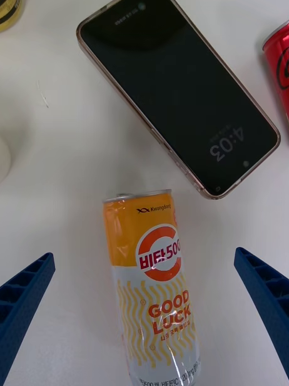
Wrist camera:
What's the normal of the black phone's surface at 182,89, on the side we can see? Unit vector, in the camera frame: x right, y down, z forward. [0.14, -0.05, -0.99]
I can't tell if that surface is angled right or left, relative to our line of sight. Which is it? Right
